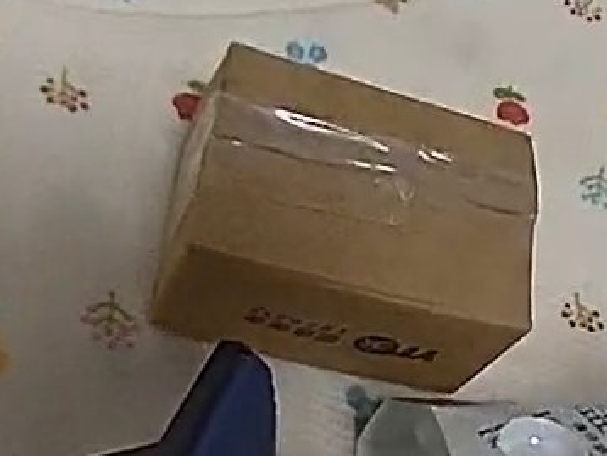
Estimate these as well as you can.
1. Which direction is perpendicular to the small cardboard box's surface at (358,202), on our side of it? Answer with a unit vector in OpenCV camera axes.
[0.30, -0.42, -0.86]
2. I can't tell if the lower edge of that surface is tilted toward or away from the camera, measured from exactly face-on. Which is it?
toward
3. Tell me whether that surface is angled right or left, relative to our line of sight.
right
